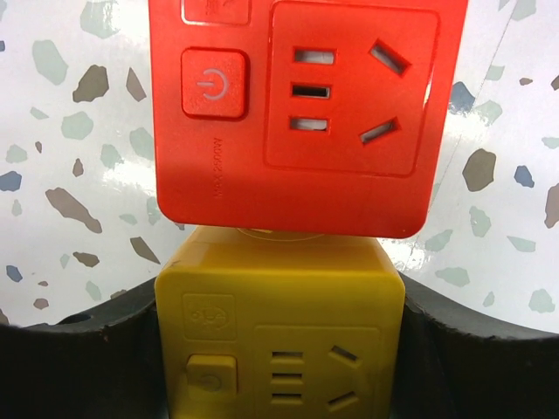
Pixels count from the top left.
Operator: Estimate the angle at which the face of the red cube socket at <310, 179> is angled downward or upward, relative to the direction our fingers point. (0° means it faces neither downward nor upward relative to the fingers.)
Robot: up by 34 degrees
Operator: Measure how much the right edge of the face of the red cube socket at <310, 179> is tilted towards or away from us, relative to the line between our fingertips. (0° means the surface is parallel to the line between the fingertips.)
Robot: towards by 1 degree
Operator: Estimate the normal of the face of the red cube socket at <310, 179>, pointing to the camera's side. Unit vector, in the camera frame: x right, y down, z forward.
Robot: [-0.04, 0.27, -0.96]
